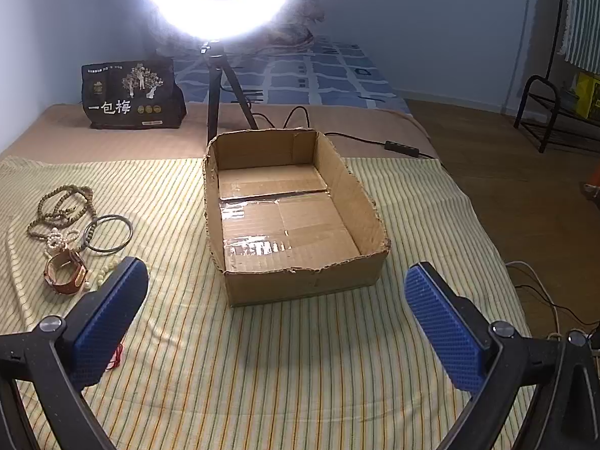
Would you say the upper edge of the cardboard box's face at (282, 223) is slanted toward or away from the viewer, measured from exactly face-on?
away
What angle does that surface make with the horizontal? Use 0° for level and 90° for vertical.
0°
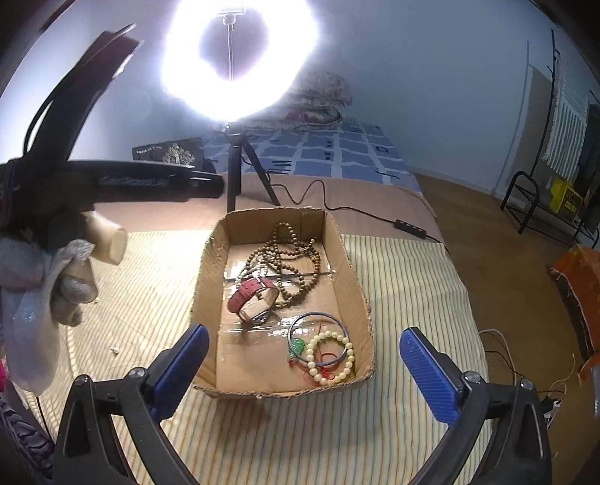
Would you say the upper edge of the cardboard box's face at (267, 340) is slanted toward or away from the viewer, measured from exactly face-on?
away
